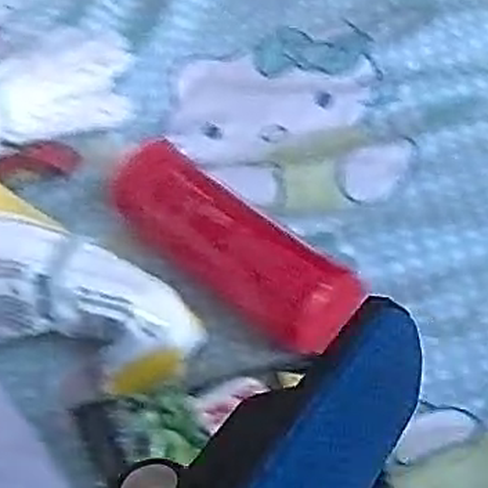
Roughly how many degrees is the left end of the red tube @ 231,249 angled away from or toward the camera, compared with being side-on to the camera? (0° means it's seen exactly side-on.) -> 35° away
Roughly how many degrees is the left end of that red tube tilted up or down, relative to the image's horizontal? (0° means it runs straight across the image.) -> 37° up
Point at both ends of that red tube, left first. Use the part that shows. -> 121,160 and 347,331
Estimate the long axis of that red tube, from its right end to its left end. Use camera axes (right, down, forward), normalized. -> x=-0.69, y=-0.46, z=0.56
